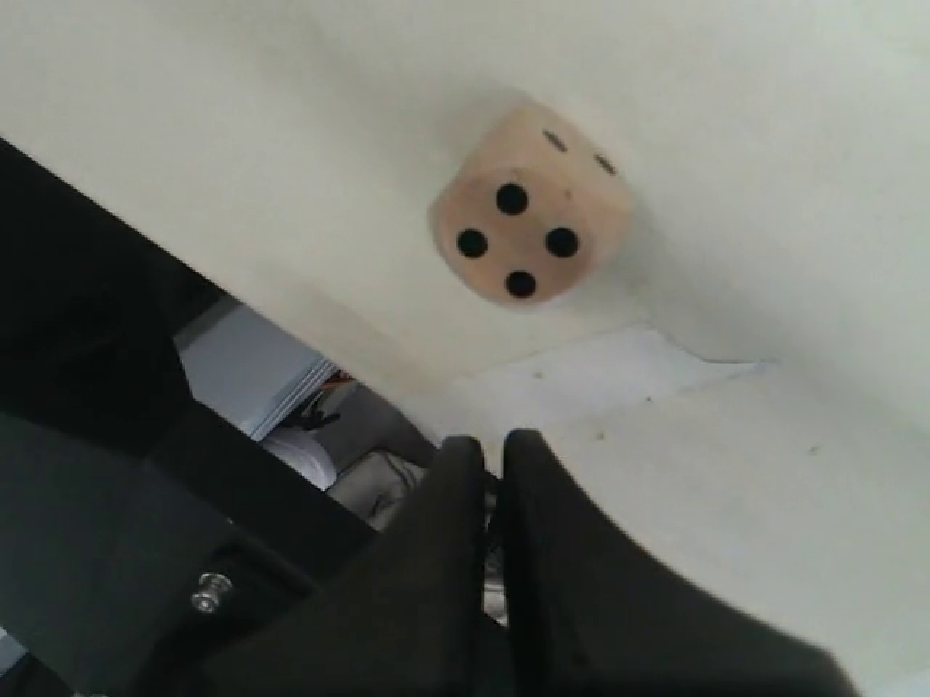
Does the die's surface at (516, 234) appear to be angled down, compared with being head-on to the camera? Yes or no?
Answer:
yes
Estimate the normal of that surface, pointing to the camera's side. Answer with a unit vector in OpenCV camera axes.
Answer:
(-0.15, 0.44, -0.88)
